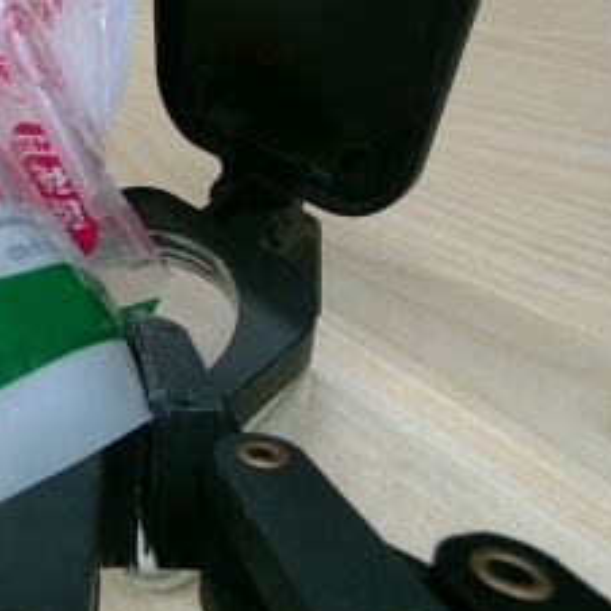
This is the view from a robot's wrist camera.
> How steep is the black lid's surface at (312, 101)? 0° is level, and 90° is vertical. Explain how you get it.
Normal (right, down, forward): (-0.64, 0.44, -0.63)
Up: (0.03, -0.64, -0.77)
Result: 79 deg.
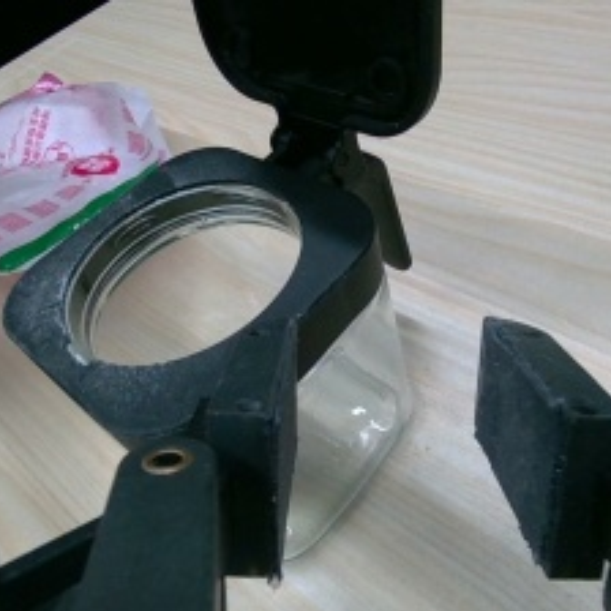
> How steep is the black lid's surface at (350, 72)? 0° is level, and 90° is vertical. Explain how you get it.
Normal (right, down, forward): (-0.70, 0.50, -0.51)
Up: (-0.25, -0.64, -0.72)
Result: 77 deg.
